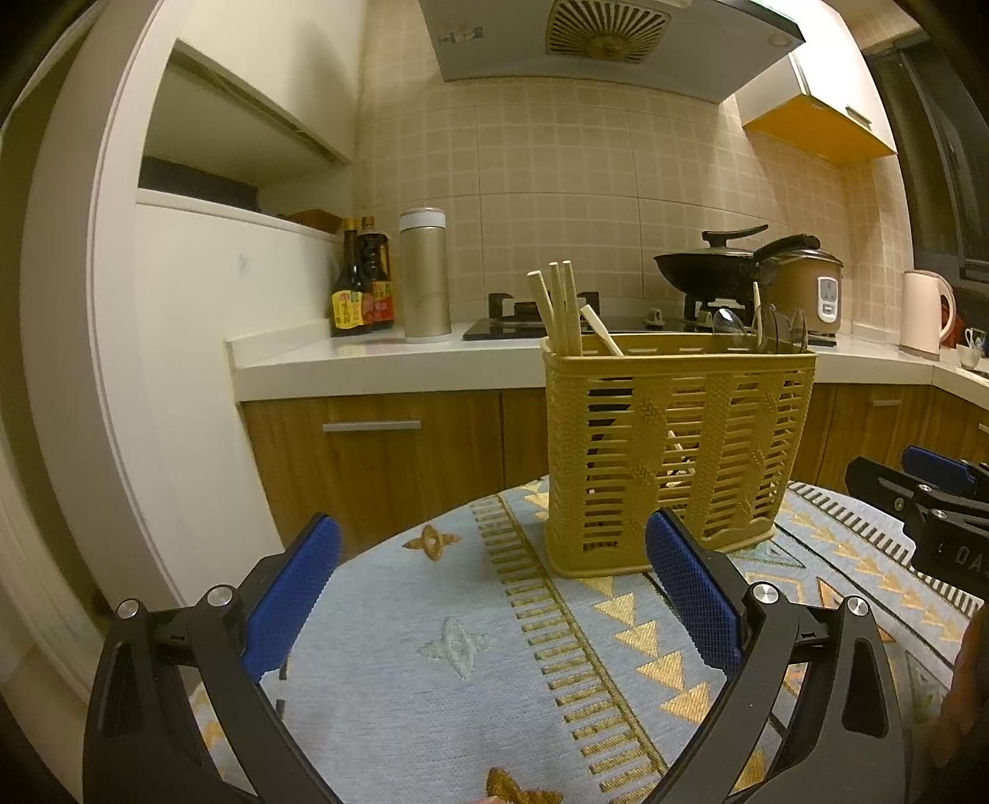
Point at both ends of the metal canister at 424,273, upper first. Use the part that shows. 424,207 and 426,340
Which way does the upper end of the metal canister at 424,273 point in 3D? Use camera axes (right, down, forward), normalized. (-0.01, -0.97, -0.26)
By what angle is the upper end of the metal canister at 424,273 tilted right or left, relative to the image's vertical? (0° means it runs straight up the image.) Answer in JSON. {"direction": "left", "degrees": 1}
